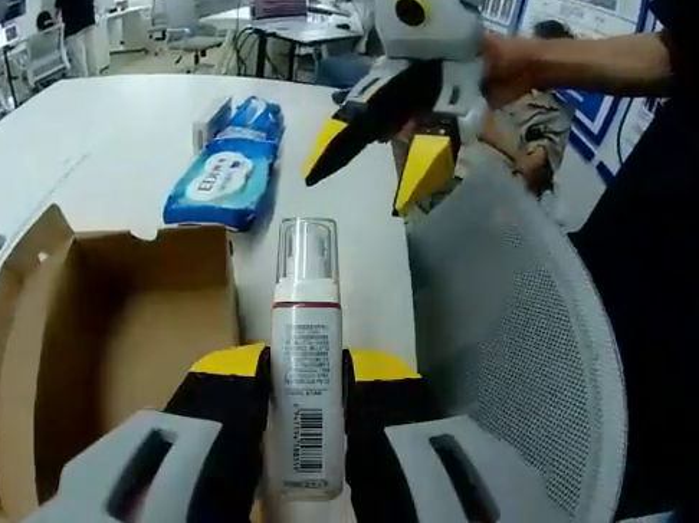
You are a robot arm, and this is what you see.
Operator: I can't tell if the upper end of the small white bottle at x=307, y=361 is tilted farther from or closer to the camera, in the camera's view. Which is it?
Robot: Farther
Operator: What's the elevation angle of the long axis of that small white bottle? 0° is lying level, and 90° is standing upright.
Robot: 10 degrees
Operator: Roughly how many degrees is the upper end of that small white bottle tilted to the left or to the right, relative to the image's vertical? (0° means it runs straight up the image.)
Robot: Left by 1 degree
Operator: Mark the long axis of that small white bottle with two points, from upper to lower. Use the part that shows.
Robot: x=304, y=218 and x=310, y=500
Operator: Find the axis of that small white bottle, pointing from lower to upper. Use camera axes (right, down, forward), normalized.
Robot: [-0.10, -0.89, 0.44]
